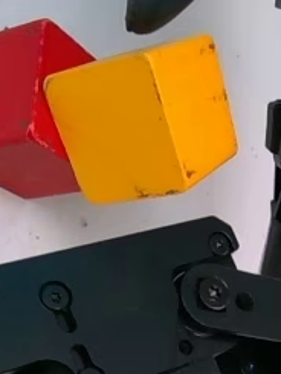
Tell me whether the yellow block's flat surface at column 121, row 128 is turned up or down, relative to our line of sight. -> down
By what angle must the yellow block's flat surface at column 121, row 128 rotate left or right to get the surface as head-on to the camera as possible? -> turn it 33° right
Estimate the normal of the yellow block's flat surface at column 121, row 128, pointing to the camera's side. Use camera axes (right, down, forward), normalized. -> [-0.49, 0.36, -0.79]
